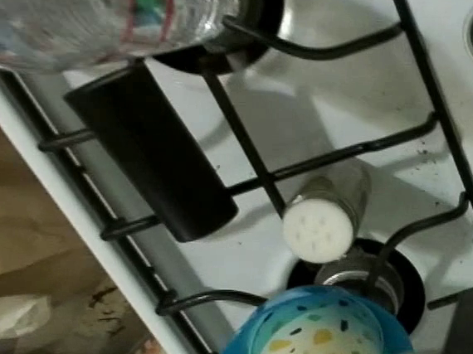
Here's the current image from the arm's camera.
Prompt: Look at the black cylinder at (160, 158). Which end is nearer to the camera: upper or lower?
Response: Upper.

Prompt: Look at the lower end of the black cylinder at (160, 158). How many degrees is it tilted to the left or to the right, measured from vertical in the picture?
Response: 35 deg right.

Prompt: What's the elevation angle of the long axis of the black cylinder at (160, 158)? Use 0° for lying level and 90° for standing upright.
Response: 5 deg.

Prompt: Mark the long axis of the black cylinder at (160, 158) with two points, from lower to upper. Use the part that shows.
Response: (213, 232) and (102, 76)

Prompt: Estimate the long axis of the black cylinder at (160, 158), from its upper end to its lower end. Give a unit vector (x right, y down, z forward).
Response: [0.48, 0.84, 0.25]

